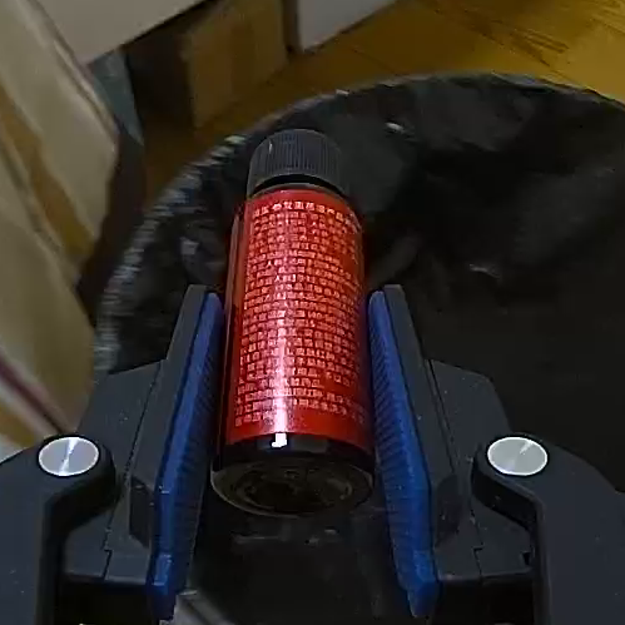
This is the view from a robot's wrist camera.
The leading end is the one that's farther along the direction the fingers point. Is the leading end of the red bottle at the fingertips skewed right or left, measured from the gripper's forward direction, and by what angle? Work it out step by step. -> Ends: upper <302, 129>; lower <288, 515>
Axis, lower to upper (right, down, forward): x=0.01, y=-0.82, z=0.57
Fingers: x=-0.02, y=-0.49, z=0.87
Result: 2° right
